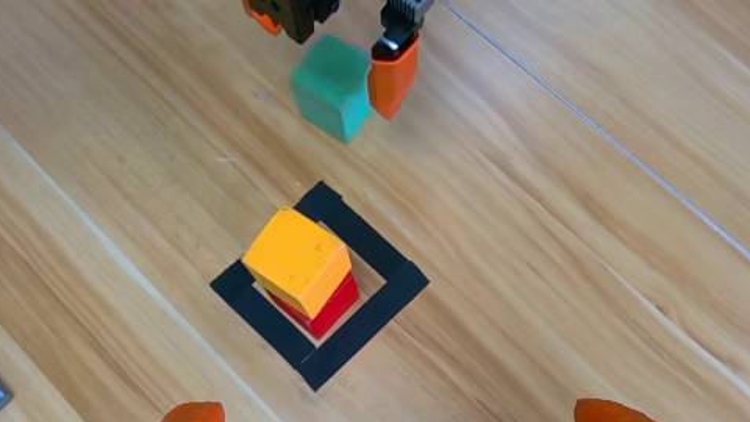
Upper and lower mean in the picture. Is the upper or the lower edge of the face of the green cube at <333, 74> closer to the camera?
The lower edge
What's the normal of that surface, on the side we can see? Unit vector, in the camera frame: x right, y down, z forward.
(-0.06, -0.44, -0.90)
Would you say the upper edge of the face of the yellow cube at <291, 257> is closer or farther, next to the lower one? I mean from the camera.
Farther
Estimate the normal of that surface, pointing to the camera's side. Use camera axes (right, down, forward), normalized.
(-0.05, -0.44, -0.90)
